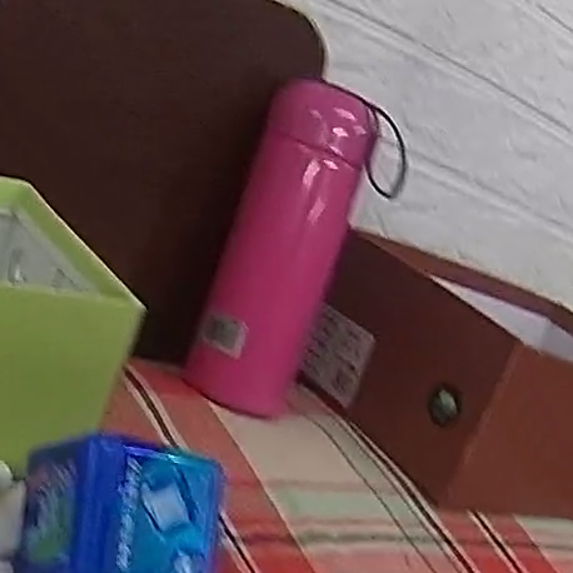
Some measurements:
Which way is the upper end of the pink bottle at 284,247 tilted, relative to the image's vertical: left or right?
right
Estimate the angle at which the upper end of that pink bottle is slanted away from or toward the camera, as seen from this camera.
away from the camera by 2°
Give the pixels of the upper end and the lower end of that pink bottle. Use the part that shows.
333,85 and 229,408
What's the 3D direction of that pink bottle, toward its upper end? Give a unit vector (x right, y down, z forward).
x=0.34, y=-0.94, z=0.00
